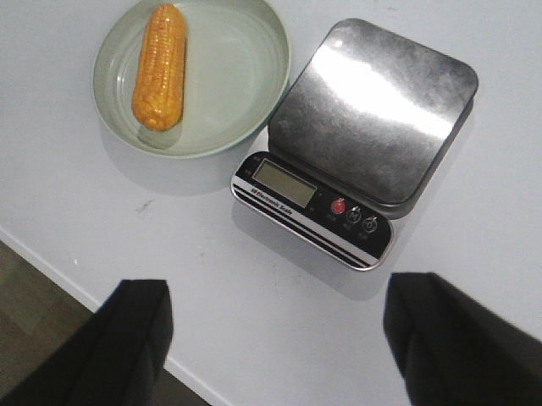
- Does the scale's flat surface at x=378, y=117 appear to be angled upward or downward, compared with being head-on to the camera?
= Up.
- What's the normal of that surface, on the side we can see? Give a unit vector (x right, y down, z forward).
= x=-0.13, y=-0.28, z=-0.95
